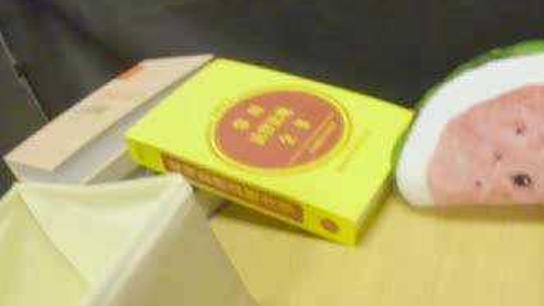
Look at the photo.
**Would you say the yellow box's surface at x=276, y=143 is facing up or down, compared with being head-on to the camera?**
up

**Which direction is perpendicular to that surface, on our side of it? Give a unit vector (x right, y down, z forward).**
x=-0.09, y=-0.73, z=-0.67

